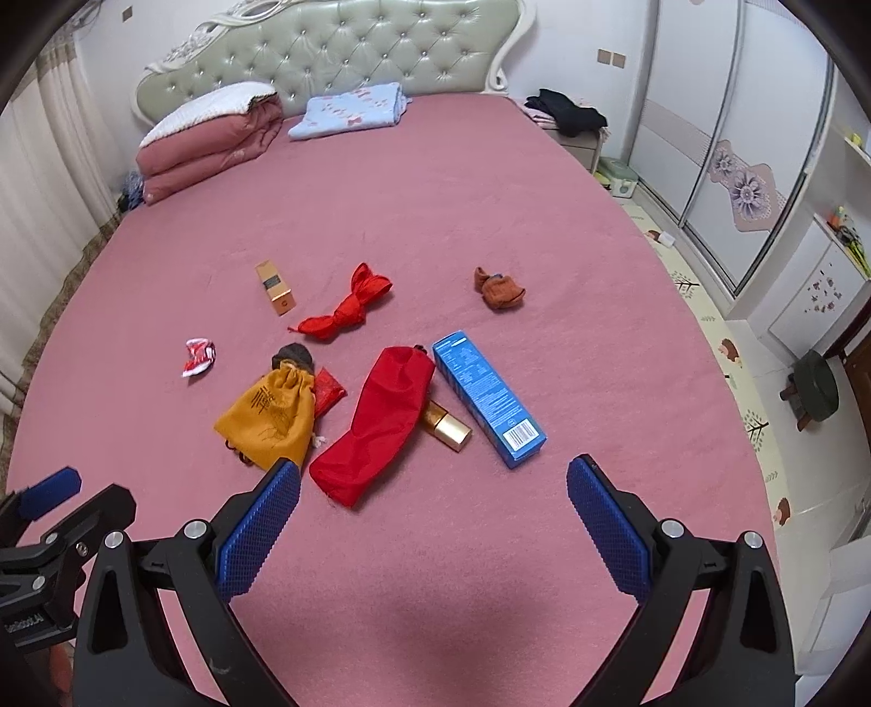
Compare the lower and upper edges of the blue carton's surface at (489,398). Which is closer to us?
Lower
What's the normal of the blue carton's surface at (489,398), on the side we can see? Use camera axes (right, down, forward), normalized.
x=-0.09, y=-0.54, z=-0.84
